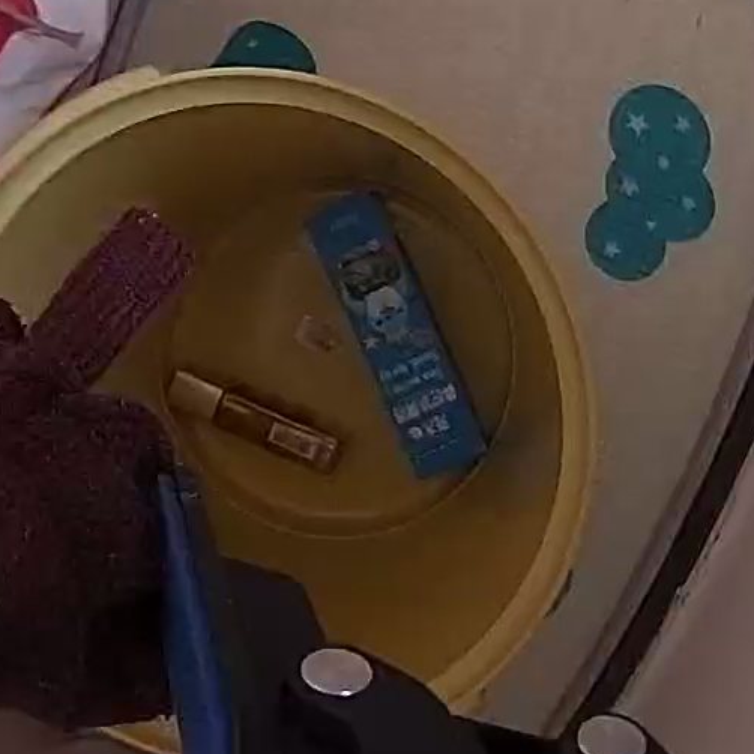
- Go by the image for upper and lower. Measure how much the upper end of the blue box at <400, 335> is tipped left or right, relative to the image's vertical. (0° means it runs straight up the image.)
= left by 23 deg
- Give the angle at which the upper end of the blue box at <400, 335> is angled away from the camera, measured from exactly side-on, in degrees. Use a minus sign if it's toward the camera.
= -3
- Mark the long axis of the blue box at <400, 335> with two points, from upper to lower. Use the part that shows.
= <340, 198> and <454, 475>
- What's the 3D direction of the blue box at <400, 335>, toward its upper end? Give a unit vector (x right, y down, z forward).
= x=-0.39, y=-0.92, z=-0.07
